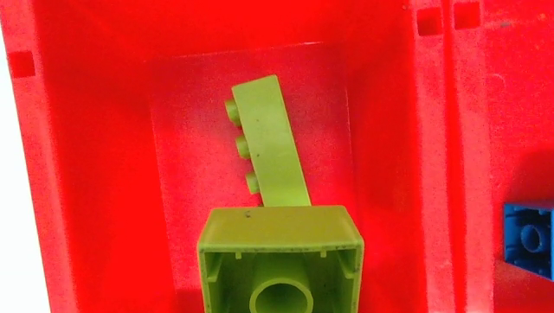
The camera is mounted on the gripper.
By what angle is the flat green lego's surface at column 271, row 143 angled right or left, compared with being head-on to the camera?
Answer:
1° right
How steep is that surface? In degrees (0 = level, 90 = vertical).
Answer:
3°
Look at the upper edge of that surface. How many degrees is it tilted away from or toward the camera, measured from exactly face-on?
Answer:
7° away
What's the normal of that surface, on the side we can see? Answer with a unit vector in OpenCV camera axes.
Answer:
x=0.03, y=-0.08, z=-1.00
